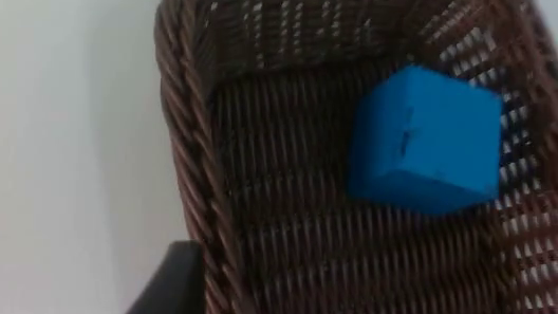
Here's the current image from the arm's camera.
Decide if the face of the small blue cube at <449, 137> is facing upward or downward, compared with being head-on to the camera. up
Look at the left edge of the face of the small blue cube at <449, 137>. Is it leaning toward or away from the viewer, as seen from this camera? toward
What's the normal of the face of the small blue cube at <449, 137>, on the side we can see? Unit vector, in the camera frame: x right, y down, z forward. [0.34, -0.22, -0.91]
